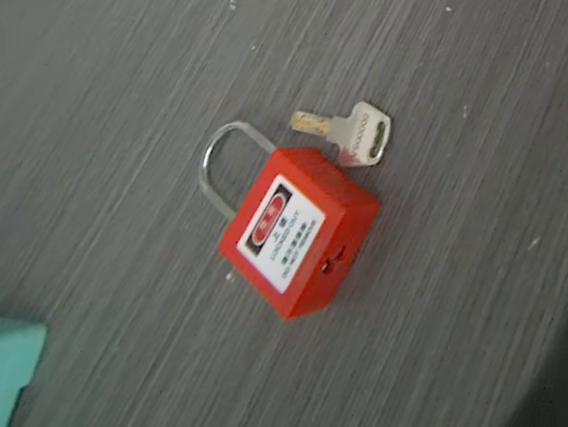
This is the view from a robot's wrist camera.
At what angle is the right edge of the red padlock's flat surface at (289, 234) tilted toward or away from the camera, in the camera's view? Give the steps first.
Normal (right, down, forward): (-0.71, -0.01, -0.70)
Result: toward the camera by 45 degrees
